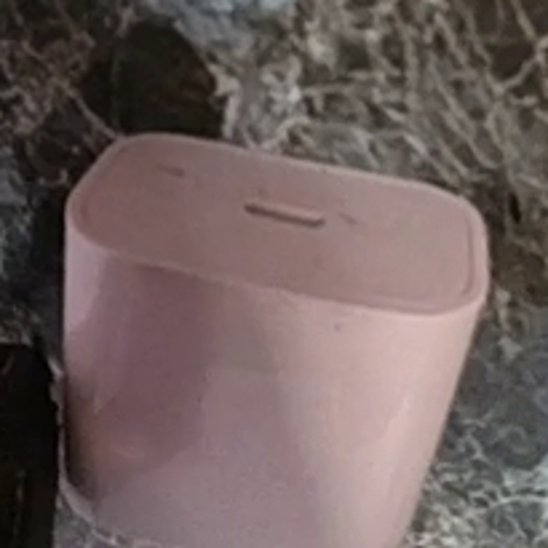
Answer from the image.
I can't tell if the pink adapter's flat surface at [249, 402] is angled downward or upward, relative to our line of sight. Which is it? downward
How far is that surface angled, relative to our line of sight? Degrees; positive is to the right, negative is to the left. -10
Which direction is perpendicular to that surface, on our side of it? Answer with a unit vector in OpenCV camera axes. [-0.13, 0.46, -0.88]
